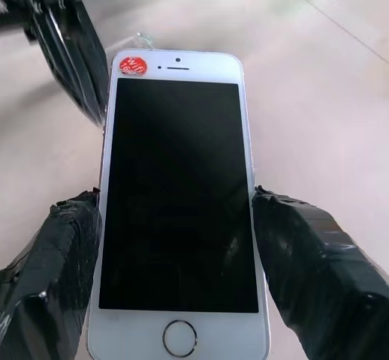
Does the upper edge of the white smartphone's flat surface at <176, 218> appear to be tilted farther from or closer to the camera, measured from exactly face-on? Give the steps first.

Normal (right, down, forward): x=0.17, y=-0.36, z=-0.92
Result: farther from the camera

